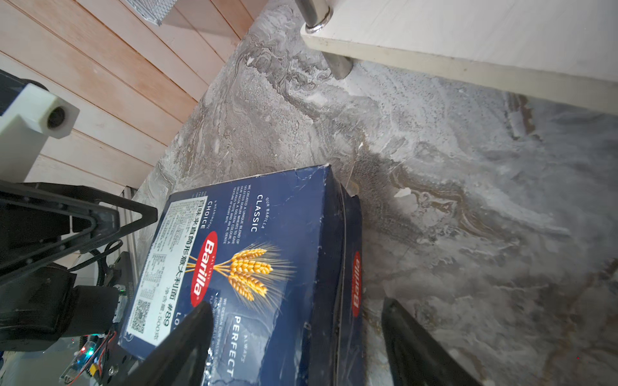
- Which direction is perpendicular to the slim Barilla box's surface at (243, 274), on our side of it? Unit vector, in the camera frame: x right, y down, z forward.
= (-0.48, -0.41, -0.78)
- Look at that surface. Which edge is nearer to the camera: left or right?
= Right.
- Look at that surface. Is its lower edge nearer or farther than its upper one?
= Nearer.
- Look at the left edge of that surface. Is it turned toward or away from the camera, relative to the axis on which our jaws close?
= Away.
